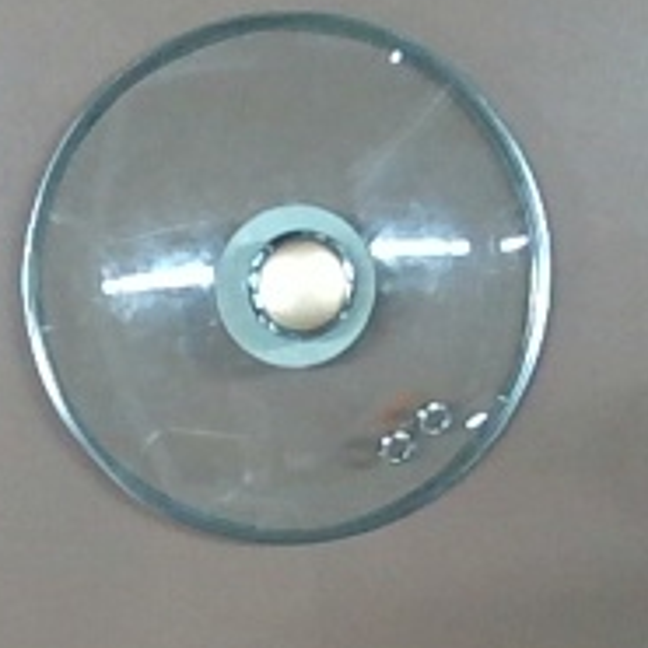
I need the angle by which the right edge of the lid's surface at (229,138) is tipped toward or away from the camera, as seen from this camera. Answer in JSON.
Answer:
{"direction": "away", "degrees": 3}
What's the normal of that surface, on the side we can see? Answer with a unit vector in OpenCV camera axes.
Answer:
[0.12, 0.01, -0.99]
